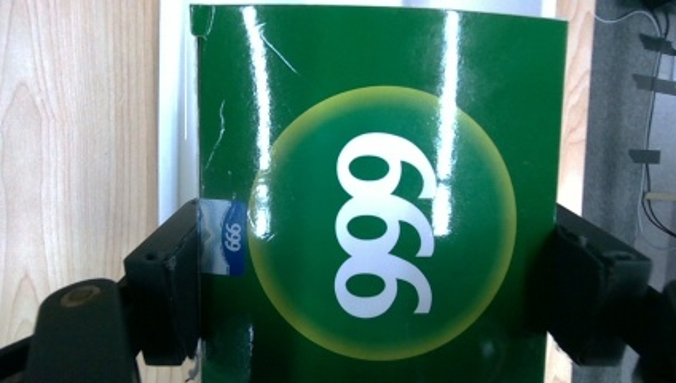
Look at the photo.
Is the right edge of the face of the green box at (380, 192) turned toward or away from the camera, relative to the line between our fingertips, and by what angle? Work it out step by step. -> Normal (right, down, forward): (0.03, 0.10, -0.99)
Line between the fingertips: (1.00, 0.01, 0.01)
Result: 1 deg away from the camera.
